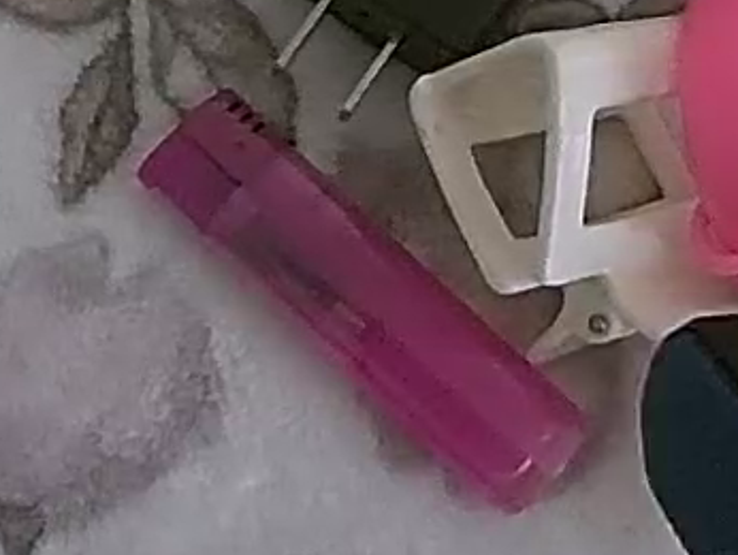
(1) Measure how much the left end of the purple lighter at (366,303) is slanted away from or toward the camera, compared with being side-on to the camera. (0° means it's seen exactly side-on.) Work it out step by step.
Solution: Ends: left (180,118); right (553,486)
Axis, right to left (right, down, forward): (-0.71, -0.70, -0.01)
Result: 1° toward
